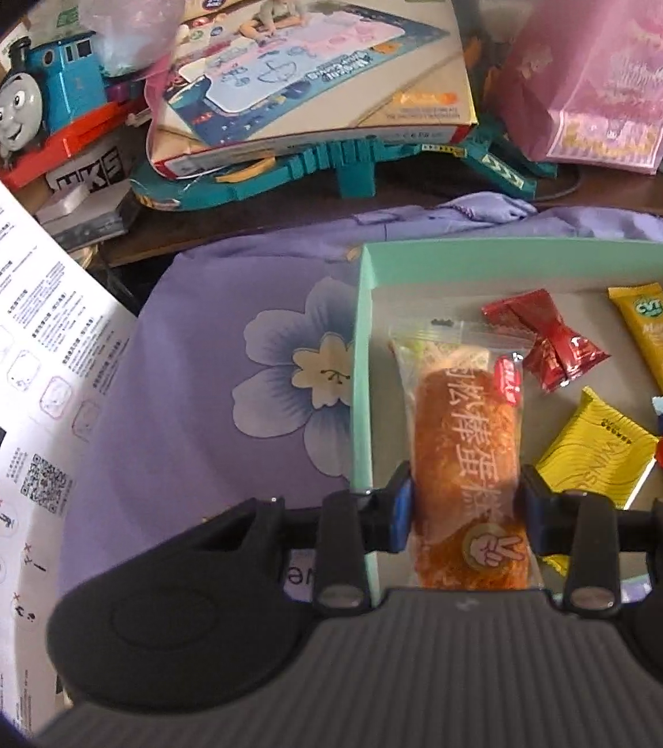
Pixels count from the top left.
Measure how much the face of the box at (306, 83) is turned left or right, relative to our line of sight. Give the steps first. Normal (right, down, forward): [-0.06, 0.10, -0.99]
Result: 7 degrees left
